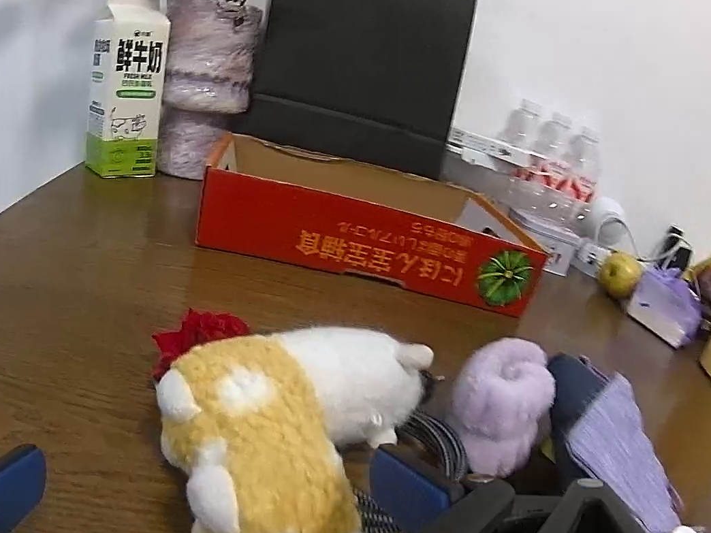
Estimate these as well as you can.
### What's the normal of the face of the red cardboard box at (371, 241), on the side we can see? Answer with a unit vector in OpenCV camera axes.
[0.12, 0.42, -0.90]

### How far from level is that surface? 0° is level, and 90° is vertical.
87°

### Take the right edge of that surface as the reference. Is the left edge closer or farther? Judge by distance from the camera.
closer

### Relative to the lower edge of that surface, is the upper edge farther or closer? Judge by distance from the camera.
closer

